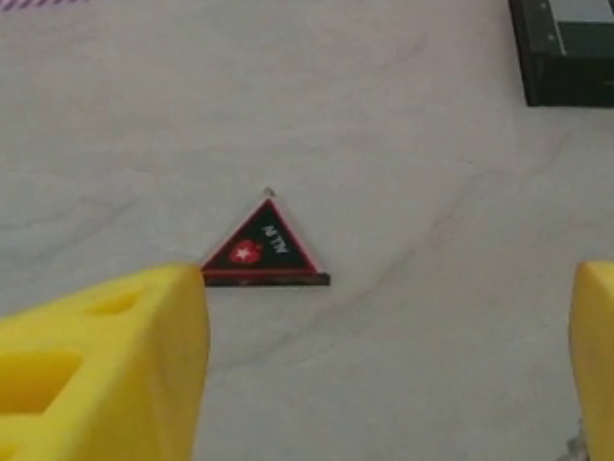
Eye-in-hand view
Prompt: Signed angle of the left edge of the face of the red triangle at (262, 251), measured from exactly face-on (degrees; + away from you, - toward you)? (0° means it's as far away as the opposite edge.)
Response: 6

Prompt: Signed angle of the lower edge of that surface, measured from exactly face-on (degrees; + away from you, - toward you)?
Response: -41

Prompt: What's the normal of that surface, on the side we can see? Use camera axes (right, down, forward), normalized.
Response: x=-0.04, y=-0.66, z=-0.75

